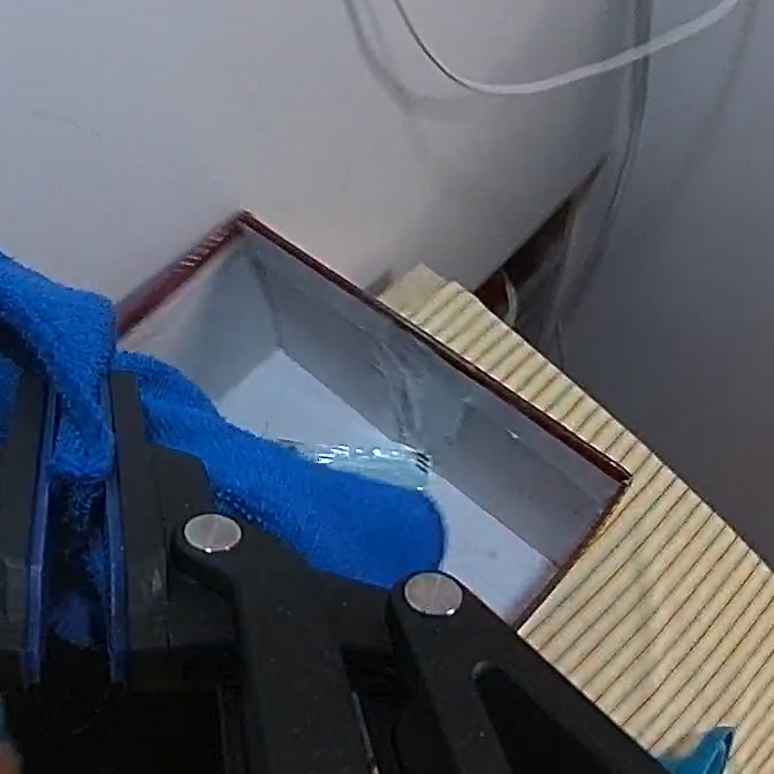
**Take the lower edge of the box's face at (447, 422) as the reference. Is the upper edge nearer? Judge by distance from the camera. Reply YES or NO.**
YES

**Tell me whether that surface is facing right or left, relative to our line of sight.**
Left.

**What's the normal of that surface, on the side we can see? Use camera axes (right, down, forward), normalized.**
(-0.66, 0.67, -0.34)

